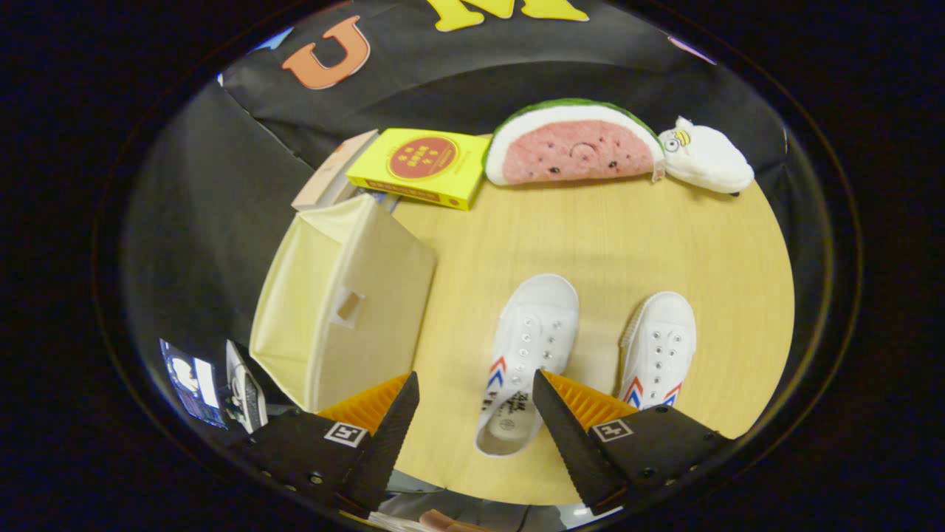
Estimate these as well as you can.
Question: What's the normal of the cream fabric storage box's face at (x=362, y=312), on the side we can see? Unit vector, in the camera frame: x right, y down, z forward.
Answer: [0.92, 0.05, -0.40]

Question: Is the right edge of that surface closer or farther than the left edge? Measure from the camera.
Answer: Farther

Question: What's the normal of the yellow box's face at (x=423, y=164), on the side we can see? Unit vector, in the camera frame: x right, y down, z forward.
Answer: [-0.02, -0.24, -0.97]

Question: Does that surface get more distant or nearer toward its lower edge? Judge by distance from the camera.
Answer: Nearer

